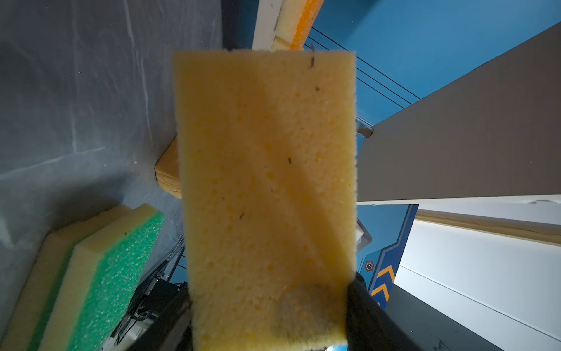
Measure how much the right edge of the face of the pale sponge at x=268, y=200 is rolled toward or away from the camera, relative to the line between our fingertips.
away from the camera by 5 deg
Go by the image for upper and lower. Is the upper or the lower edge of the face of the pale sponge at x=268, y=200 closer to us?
the upper edge
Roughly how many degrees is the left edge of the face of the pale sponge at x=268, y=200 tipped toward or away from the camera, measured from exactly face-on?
toward the camera by 4 deg
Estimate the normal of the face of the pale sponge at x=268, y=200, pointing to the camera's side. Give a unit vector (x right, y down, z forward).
[0.13, 0.09, -0.99]
